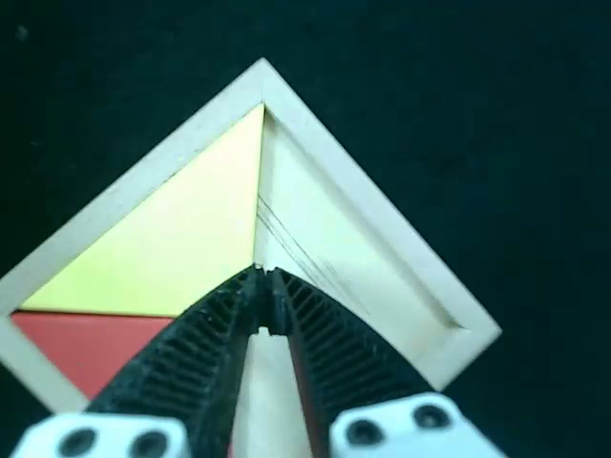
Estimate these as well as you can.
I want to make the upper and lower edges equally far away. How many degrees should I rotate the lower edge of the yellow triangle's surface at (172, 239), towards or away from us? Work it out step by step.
Normal (right, down, forward): x=0.12, y=0.01, z=-0.99
Result: Turn it 2 deg towards us.
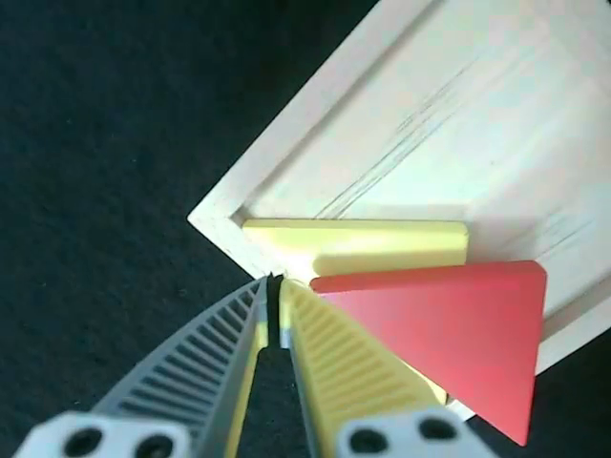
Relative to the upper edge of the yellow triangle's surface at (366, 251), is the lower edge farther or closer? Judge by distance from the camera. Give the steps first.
Normal (right, down, forward): x=-0.12, y=0.37, z=-0.92
Result: Farther.
